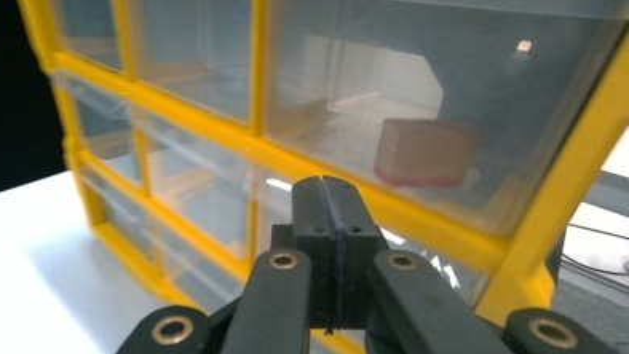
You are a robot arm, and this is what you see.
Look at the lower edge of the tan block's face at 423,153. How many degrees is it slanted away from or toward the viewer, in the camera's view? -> Away by 17°.
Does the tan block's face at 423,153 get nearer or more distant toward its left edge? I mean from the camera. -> More distant.
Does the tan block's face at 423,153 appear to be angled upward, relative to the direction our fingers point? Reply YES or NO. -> NO
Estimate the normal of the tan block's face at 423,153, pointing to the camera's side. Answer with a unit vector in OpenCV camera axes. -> x=-0.60, y=0.32, z=-0.73
